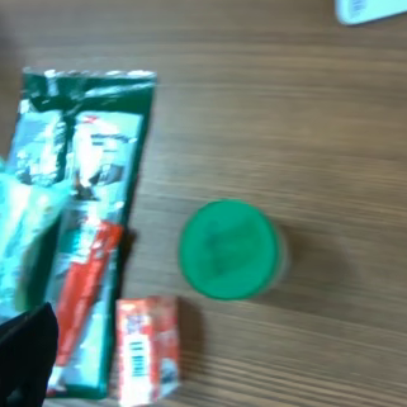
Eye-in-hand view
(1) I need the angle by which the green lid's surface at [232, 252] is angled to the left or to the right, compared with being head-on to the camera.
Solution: 13 deg to the left
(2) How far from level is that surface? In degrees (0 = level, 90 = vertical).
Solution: 0 deg
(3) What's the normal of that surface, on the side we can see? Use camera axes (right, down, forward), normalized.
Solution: [-0.30, -0.15, -0.94]
